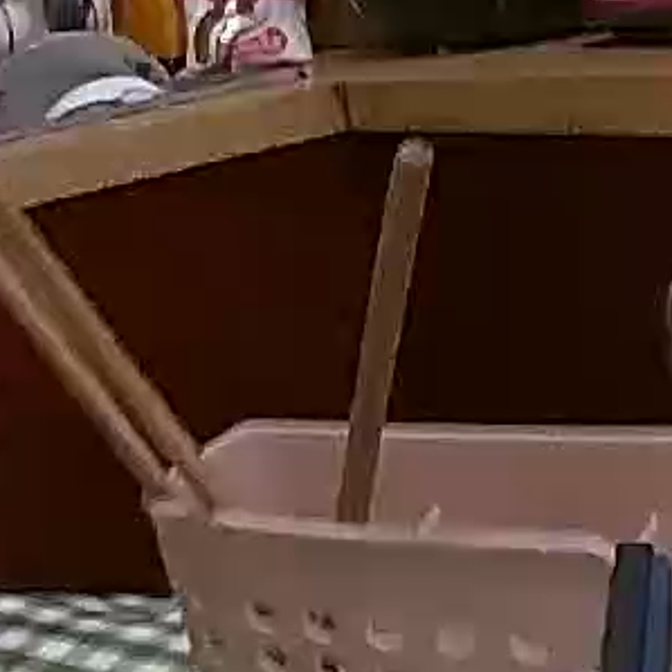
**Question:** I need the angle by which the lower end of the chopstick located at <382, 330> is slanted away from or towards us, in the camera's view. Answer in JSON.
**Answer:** {"direction": "away", "degrees": 37}

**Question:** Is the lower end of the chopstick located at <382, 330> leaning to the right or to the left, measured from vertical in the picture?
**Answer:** Left

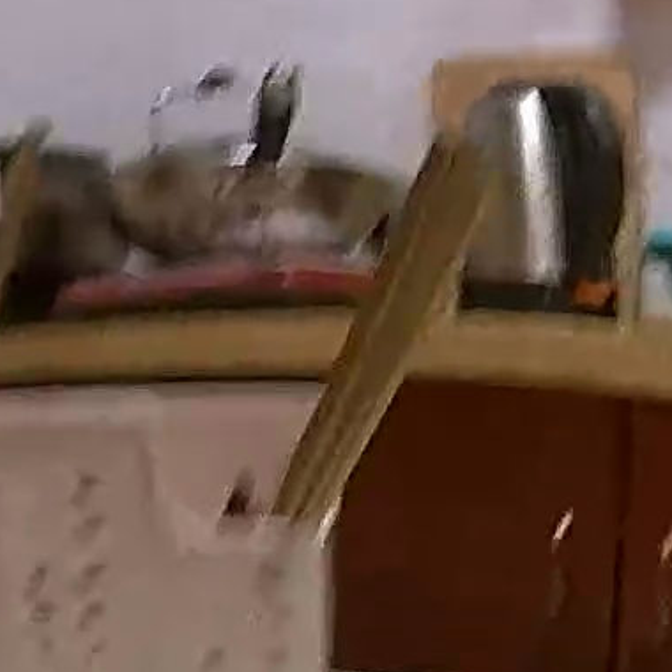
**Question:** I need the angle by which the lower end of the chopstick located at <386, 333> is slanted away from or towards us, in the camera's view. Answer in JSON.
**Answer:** {"direction": "away", "degrees": 19}

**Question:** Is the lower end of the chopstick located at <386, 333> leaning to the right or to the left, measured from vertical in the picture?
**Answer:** Left

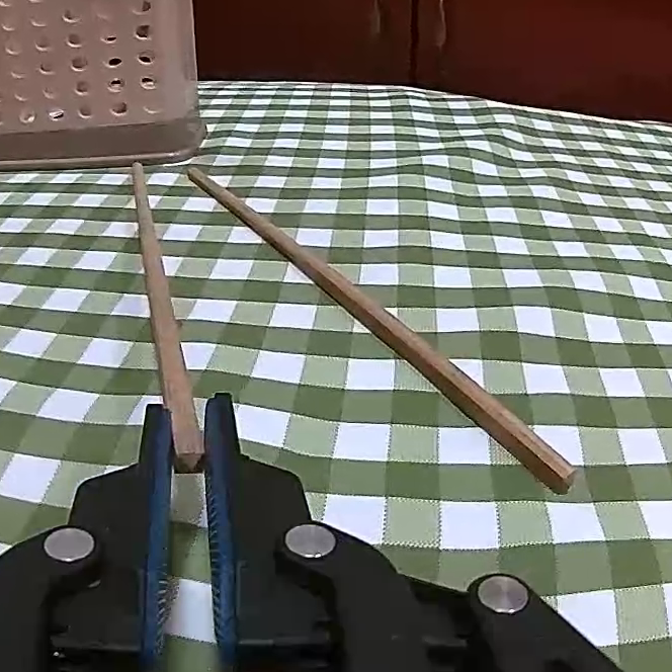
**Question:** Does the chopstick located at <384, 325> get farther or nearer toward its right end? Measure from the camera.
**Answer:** Nearer

